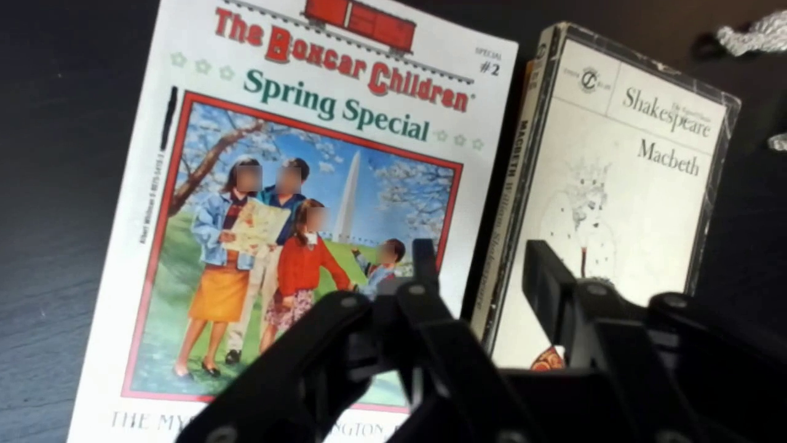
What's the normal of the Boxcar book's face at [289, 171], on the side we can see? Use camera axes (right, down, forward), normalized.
(0.26, 0.02, -0.97)

